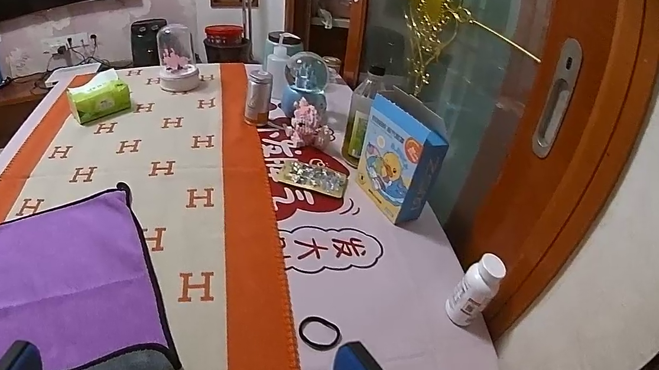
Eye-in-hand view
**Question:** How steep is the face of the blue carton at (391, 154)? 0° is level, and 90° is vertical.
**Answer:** 89°.

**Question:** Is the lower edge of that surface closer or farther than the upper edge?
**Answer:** Farther.

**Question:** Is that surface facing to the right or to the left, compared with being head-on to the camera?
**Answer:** Left.

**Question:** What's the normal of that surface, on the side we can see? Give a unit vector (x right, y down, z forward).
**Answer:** x=-0.82, y=0.18, z=-0.55

